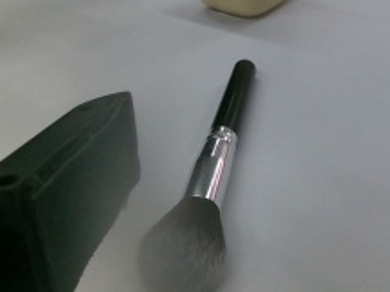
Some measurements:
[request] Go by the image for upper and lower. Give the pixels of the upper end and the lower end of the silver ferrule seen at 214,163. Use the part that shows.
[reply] 226,127 and 201,201
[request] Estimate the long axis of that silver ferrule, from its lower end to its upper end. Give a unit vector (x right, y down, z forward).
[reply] [0.27, -0.70, 0.66]
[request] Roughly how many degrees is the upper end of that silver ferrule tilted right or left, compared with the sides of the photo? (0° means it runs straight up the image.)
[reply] right by 19 degrees
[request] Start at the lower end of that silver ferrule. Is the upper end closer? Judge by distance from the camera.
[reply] nope
